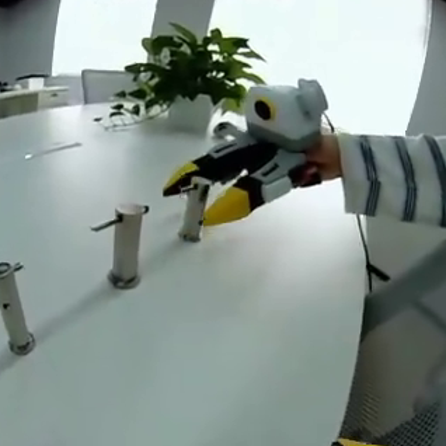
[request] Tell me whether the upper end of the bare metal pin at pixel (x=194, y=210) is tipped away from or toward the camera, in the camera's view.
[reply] Toward
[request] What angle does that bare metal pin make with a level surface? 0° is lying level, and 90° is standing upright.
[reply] 87°
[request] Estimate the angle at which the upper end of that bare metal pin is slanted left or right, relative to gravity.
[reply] Left by 2°
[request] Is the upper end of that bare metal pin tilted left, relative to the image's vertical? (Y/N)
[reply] N
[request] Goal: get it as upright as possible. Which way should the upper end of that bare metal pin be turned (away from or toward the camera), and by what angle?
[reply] Turn it toward the camera by 2°
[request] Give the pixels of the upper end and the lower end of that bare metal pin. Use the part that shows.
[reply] (x=201, y=179) and (x=188, y=241)
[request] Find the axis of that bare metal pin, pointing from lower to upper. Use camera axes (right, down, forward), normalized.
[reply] [0.24, -0.89, -0.39]
